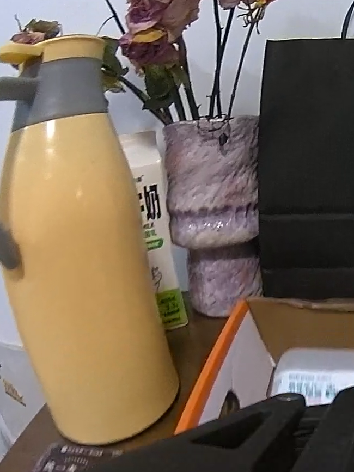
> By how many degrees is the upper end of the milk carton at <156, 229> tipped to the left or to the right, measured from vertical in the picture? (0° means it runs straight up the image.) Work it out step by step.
Ends: upper <143, 129>; lower <179, 327>
Result: 10 degrees left
